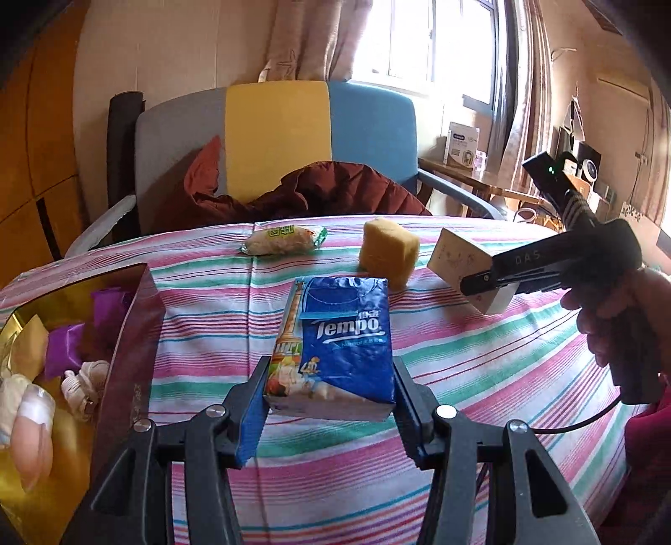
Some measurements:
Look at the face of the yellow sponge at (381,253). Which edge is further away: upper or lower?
lower
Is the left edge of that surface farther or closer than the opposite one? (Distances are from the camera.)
farther
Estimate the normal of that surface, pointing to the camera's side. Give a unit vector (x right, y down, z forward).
(-0.73, 0.18, -0.66)
